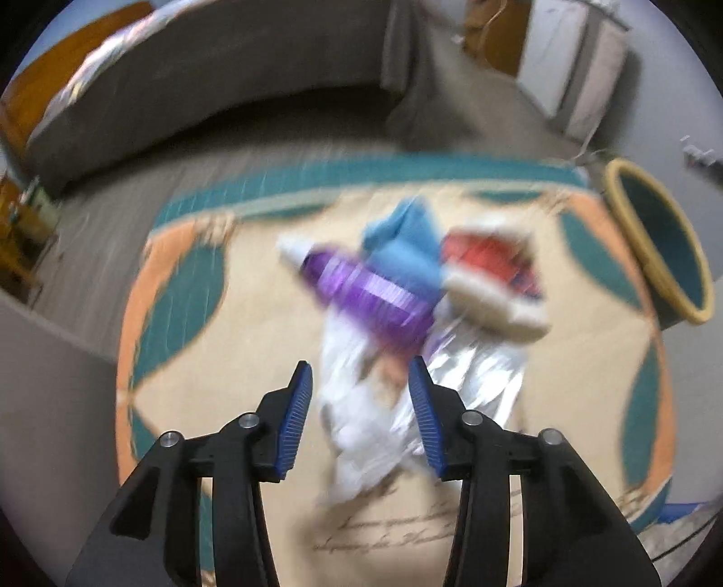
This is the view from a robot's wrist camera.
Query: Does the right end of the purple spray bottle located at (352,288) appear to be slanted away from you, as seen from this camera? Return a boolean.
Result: false
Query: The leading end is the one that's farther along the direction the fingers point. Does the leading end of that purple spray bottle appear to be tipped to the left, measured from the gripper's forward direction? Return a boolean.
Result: true
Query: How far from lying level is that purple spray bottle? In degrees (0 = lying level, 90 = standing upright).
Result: 10°
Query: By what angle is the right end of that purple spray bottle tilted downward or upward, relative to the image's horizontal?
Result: 35° down
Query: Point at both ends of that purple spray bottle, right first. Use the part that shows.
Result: (425,339) and (279,238)
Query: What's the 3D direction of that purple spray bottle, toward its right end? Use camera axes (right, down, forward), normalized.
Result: x=0.74, y=0.51, z=-0.44
